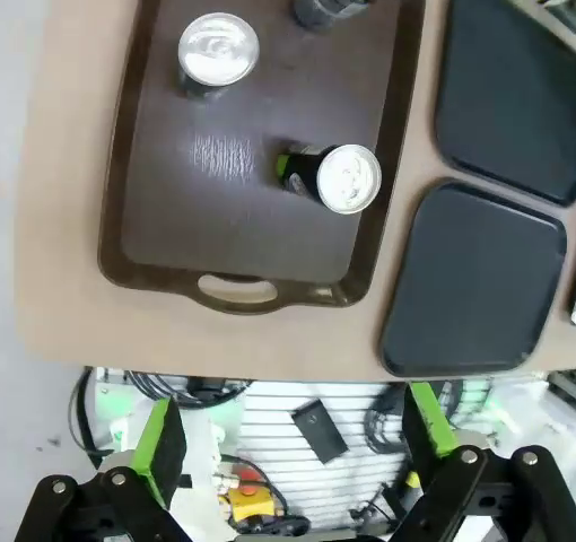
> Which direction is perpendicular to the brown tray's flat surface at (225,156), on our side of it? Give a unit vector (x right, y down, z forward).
x=0.30, y=0.30, z=-0.91
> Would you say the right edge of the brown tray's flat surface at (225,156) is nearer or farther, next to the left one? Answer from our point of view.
Farther
